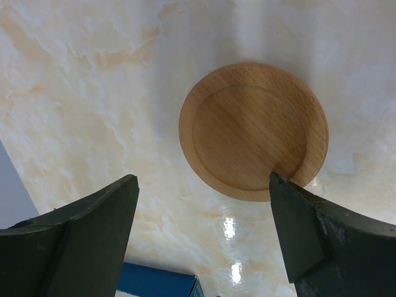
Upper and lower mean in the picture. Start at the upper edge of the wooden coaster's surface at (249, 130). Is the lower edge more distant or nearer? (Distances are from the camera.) more distant
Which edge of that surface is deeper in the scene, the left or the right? the left edge
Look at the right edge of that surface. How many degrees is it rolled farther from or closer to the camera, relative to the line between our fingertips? closer to the camera by 21°
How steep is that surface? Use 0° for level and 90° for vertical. 2°
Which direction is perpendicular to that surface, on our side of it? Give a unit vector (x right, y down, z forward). (-0.39, 0.40, -0.83)
